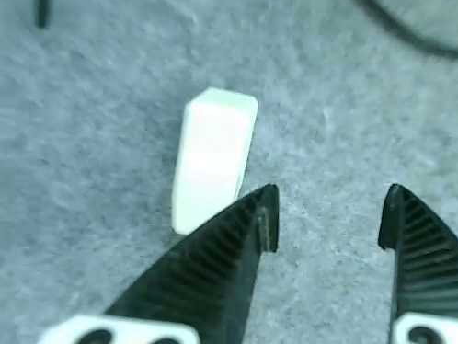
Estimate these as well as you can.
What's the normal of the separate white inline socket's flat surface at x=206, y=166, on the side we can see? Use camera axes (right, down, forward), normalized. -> x=-0.08, y=0.27, z=-0.96
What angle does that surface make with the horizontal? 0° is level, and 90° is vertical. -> 0 deg
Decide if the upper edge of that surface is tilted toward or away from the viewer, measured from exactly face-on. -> Toward the viewer
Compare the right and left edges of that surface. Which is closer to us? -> The right edge
